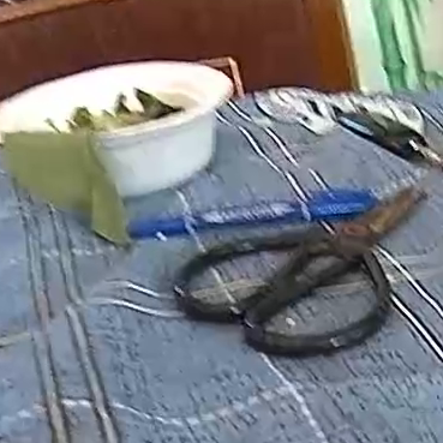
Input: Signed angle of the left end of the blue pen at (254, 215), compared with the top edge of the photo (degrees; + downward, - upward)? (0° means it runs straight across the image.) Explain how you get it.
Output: Ends: left (129, 233); right (378, 203)
Result: 7
